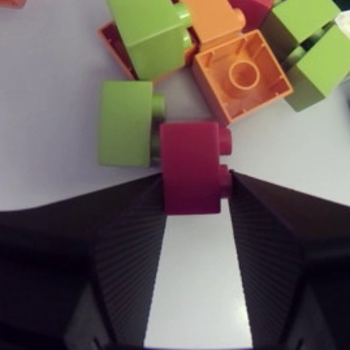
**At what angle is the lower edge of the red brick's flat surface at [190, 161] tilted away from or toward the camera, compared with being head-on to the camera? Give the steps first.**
Normal (right, down, forward): (-0.08, 0.14, -0.99)
Result: Away from the camera by 6 degrees

